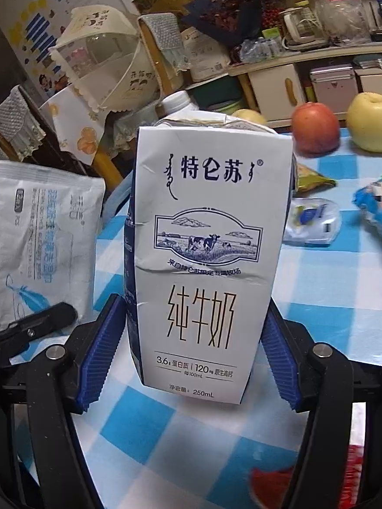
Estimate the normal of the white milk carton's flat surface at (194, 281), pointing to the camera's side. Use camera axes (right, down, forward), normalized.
(-0.16, 0.38, -0.91)
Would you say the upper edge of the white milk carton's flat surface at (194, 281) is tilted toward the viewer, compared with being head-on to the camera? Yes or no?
Yes
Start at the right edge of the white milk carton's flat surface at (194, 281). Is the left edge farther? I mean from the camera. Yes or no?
Yes
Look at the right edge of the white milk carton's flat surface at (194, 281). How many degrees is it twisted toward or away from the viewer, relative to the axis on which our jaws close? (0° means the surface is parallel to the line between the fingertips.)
Toward the viewer by 9°
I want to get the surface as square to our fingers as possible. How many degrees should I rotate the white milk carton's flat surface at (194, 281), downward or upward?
Turn it upward by 3°
